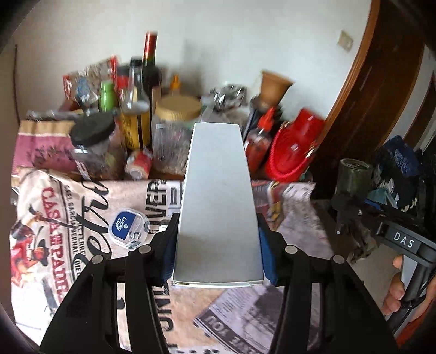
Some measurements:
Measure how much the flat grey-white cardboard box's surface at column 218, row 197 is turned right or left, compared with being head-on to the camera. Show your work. Normal (right, down, forward): [0.07, -0.65, -0.76]
Result: Right by 5 degrees
